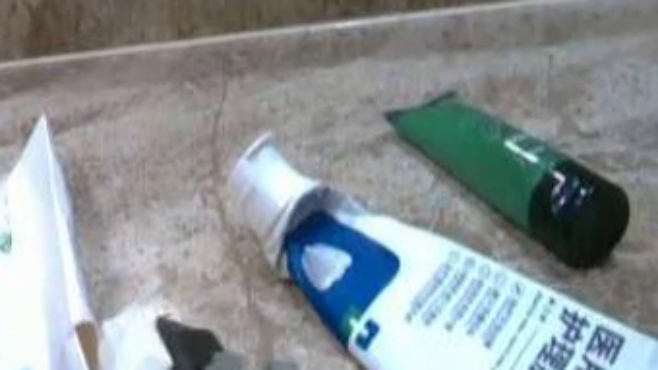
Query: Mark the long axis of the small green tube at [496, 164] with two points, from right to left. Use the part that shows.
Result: [618, 243] and [394, 97]
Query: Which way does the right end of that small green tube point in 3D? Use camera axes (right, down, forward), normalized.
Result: (0.47, 0.39, -0.79)
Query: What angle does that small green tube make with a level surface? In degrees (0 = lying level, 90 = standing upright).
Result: 68 degrees
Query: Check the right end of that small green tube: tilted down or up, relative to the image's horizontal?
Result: down
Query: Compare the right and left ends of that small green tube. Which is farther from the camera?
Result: left
